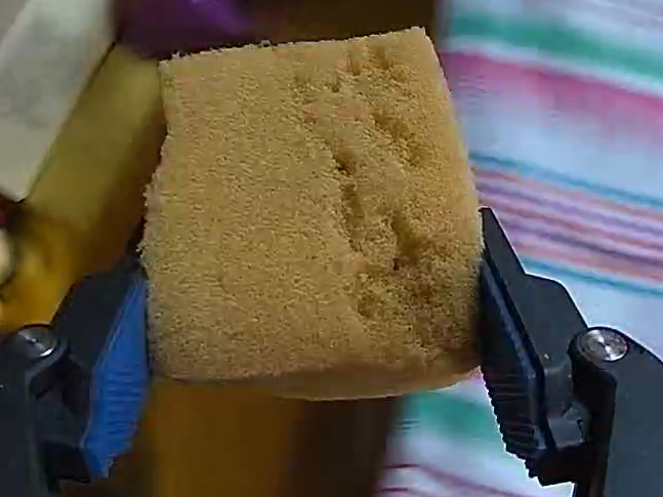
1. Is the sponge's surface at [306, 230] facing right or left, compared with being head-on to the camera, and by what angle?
Left by 2 deg.
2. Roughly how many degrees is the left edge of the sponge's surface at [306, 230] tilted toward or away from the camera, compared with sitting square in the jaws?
Away by 2 deg.
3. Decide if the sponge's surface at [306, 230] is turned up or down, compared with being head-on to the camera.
Up.
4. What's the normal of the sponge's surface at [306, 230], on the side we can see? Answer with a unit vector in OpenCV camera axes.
(0.00, -0.26, -0.97)
